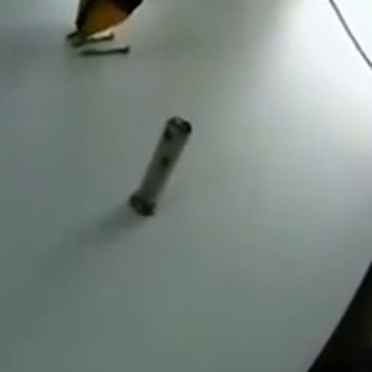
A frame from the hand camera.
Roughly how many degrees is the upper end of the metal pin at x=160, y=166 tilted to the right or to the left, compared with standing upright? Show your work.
Ends: upper x=182, y=119; lower x=138, y=213
Axis, lower to upper (right, down, forward): (0.35, -0.66, -0.67)
Up: (0.34, -0.65, -0.67)
Result: 0°
